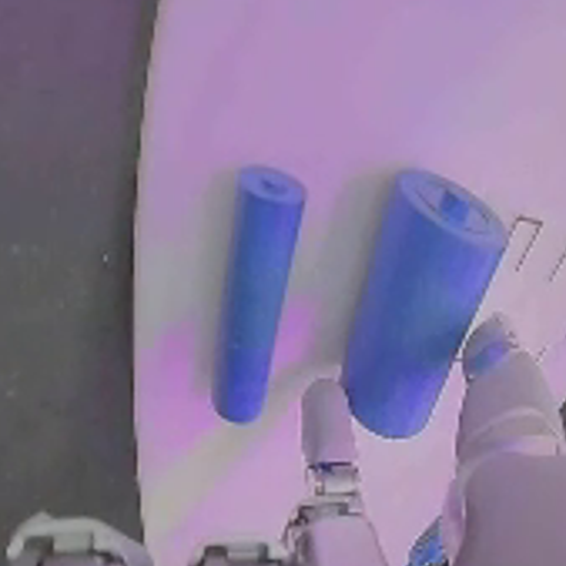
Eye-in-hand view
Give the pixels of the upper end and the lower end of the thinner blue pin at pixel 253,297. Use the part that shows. 275,170 and 238,423
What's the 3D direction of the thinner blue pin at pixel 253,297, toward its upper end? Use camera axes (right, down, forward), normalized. x=0.19, y=-0.86, z=-0.48
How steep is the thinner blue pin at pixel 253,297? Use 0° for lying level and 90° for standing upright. 2 deg
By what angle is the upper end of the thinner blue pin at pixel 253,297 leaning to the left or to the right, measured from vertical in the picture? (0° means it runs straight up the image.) 8 deg right
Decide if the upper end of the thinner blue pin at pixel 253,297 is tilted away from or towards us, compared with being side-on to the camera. Towards
